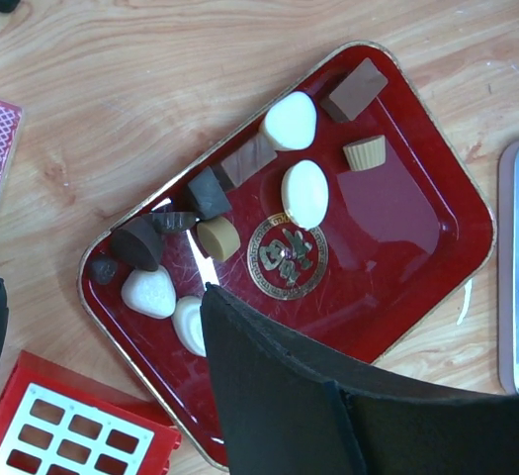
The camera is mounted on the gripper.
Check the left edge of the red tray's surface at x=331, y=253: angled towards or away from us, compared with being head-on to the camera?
towards
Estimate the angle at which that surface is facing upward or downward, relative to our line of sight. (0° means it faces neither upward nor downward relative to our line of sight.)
down by 4°
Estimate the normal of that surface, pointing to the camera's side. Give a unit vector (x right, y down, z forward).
[0.47, 0.03, -0.88]
